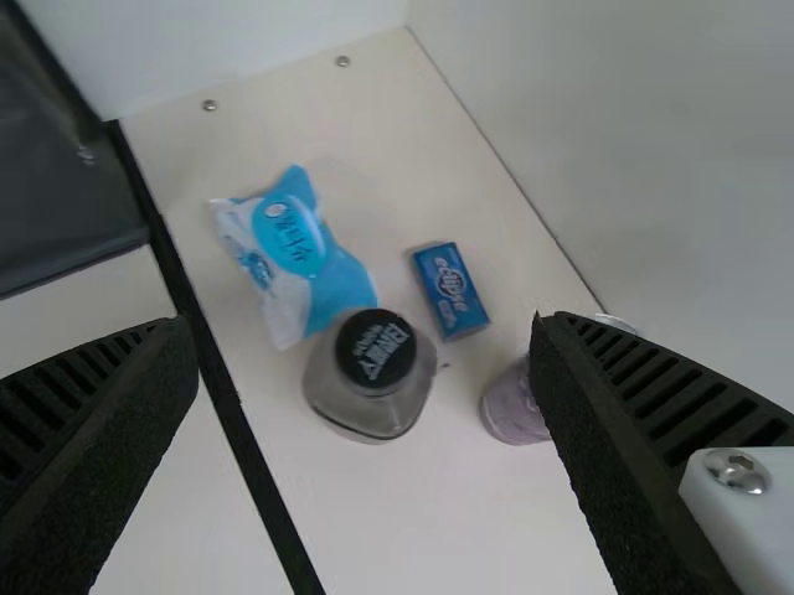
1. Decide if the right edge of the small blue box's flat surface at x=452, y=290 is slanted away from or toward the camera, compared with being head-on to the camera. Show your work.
Normal (right, down, forward): (0.08, -0.35, -0.93)
Result: away
